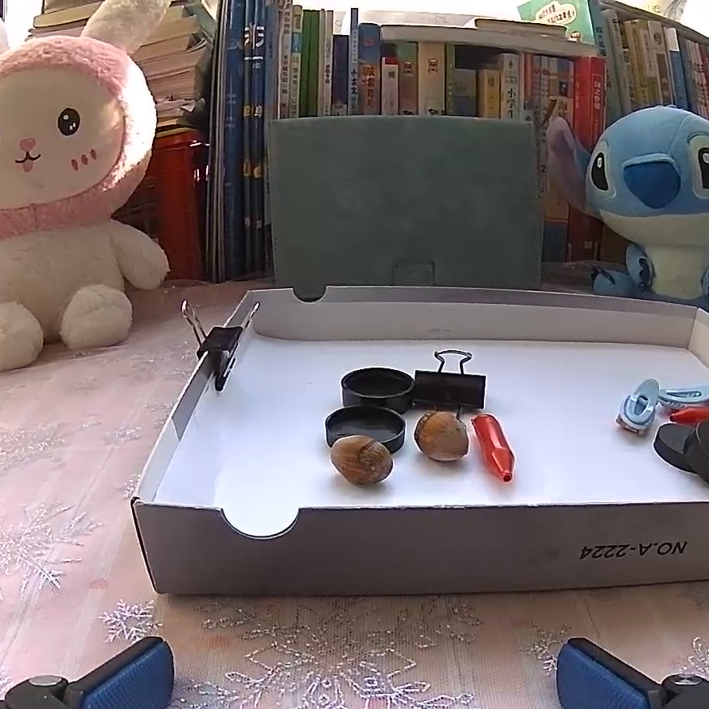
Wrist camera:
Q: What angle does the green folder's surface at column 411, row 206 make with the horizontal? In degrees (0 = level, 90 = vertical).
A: 75 degrees
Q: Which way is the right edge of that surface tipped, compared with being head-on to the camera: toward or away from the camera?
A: away
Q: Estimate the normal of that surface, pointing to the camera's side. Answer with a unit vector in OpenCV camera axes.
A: (0.08, 0.12, -0.99)
